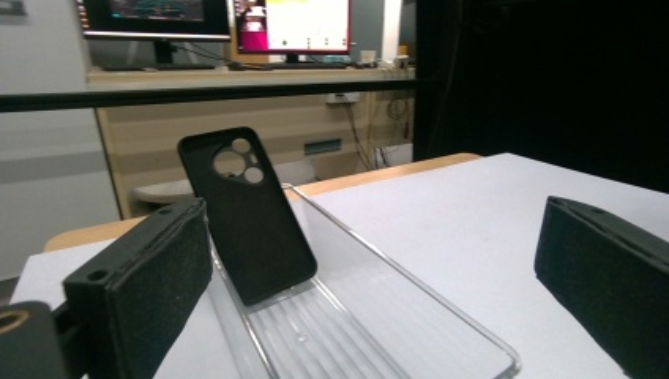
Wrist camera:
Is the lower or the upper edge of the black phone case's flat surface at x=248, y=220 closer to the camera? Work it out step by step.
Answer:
Normal (right, down, forward): x=0.38, y=-0.44, z=-0.81
Result: lower
